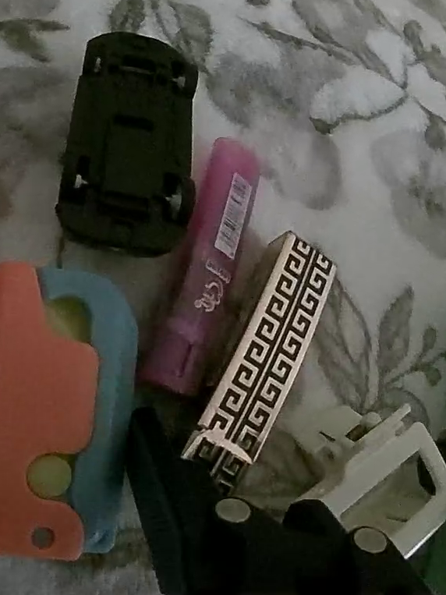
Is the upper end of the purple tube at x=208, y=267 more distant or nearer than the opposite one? more distant
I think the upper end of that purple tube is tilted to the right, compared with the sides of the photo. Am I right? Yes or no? yes
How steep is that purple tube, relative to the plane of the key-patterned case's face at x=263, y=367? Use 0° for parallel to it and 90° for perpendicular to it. 1 deg
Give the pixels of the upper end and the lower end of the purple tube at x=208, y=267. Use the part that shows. x=235, y=138 and x=173, y=394
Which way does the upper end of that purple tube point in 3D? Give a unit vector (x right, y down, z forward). (0.23, -0.92, 0.32)
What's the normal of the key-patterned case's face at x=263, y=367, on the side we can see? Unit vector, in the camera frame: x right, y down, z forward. (0.41, -0.23, -0.88)
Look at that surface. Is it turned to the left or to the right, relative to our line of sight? to the right
